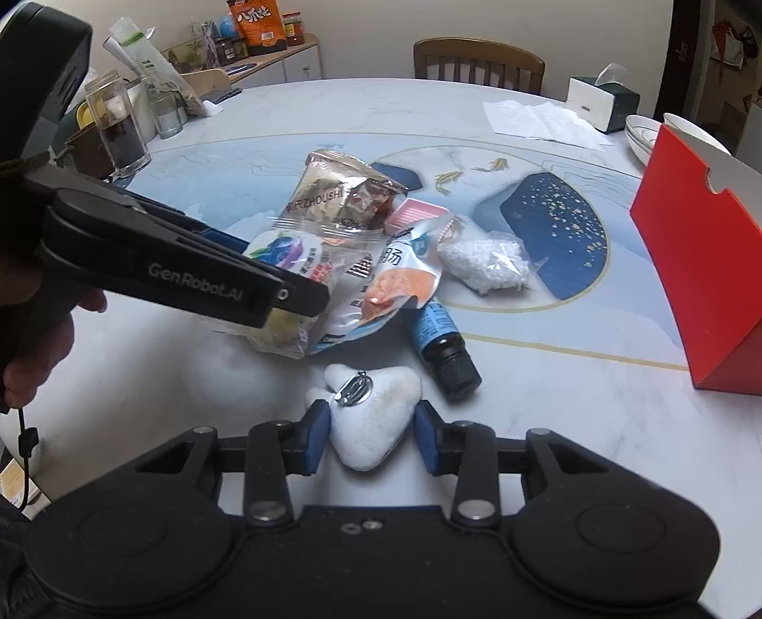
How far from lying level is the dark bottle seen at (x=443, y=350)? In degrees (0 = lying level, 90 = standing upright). 9°
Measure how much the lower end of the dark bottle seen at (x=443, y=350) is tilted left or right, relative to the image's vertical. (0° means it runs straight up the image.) right by 26°
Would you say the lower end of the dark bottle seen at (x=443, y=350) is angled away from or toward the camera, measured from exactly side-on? toward
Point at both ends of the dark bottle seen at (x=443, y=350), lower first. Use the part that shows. (x=466, y=397) and (x=421, y=304)
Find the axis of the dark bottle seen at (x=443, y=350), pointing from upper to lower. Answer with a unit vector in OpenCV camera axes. [0.36, 0.80, -0.48]
